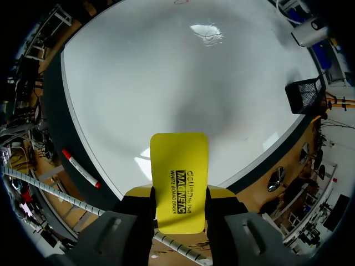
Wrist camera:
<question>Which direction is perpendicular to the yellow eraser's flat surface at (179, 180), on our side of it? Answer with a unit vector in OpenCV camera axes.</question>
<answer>[-0.03, -0.11, -0.99]</answer>
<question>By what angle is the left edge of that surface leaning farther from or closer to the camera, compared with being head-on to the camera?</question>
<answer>Farther from the camera by 1 degree.</answer>
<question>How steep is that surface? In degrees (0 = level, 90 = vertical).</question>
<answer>13 degrees.</answer>
